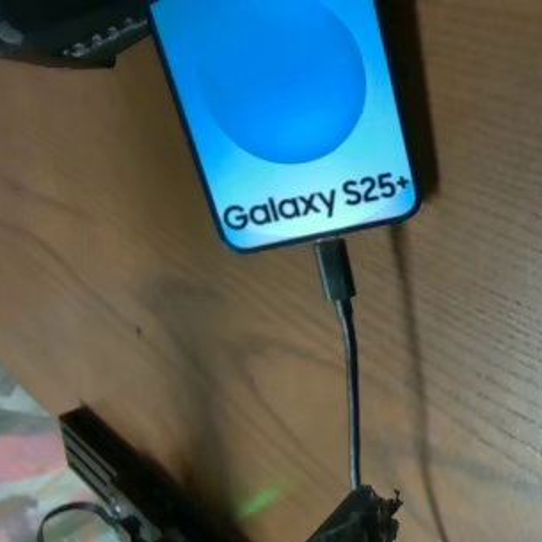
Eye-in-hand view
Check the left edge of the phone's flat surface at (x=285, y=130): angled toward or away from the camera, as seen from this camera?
away from the camera

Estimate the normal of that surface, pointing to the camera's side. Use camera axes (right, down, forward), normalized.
[-0.28, 0.34, -0.90]

